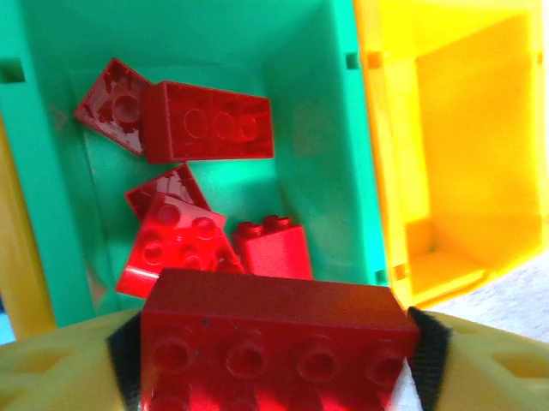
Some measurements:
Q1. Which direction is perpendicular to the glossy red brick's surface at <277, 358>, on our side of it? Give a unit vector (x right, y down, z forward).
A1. (0.03, 0.27, -0.96)

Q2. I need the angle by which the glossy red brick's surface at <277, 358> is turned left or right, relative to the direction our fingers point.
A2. 3° right.

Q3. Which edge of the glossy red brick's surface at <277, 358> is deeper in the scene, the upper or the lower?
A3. Lower.

